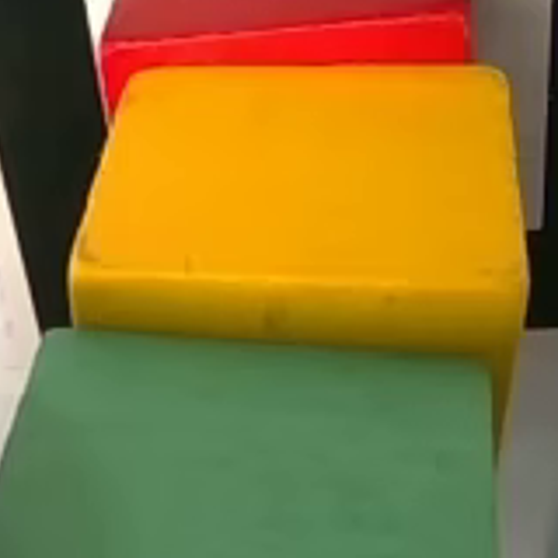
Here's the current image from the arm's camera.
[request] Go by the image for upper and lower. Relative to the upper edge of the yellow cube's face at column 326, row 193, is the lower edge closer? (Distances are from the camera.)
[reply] yes
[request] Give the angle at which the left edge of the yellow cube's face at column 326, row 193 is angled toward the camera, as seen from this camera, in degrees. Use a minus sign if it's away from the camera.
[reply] 1
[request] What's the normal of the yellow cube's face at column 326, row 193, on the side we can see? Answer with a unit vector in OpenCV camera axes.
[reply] x=-0.01, y=-0.81, z=-0.59
